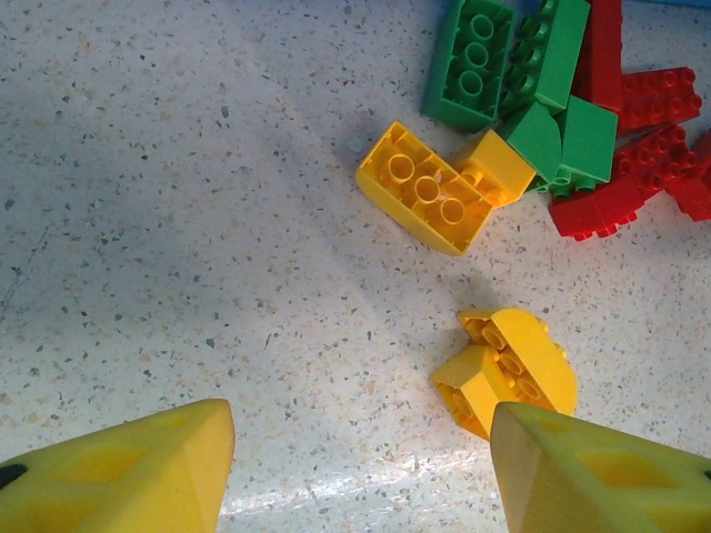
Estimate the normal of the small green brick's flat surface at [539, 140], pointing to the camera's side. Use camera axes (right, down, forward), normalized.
(0.27, -0.07, -0.96)

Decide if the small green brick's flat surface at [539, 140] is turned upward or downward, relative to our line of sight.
Up.

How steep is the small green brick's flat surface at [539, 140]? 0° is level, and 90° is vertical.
1°.

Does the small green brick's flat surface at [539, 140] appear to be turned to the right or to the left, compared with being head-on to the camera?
Right.

